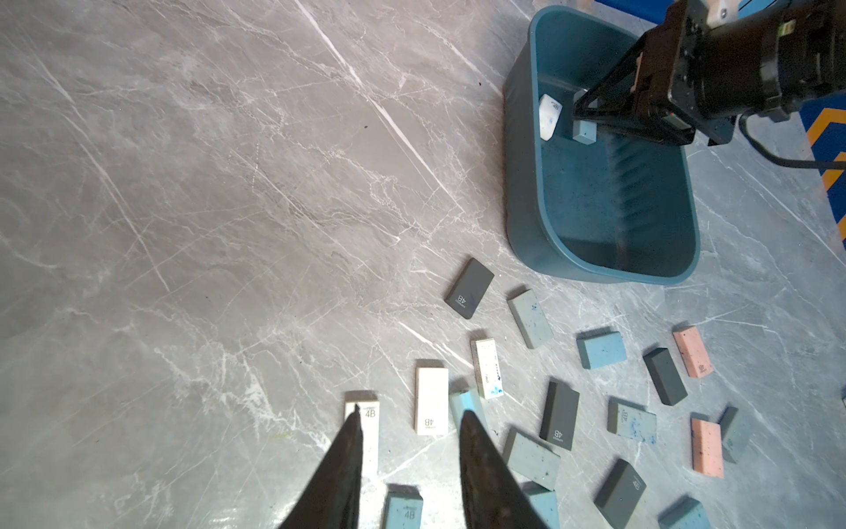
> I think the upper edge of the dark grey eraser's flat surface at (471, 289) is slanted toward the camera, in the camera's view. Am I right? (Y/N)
N
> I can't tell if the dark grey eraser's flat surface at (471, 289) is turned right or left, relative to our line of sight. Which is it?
right
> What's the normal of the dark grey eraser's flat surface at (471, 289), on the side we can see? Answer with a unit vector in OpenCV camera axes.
x=0.29, y=-0.23, z=-0.93
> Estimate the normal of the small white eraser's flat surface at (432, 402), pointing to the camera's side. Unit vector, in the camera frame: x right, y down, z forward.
x=0.28, y=-0.22, z=-0.93
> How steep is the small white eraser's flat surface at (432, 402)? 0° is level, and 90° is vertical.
0°
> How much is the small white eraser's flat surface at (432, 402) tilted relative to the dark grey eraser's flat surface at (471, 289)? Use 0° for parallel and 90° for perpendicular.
1°
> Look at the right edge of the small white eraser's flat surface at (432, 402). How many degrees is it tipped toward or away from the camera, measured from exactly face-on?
away by 18°
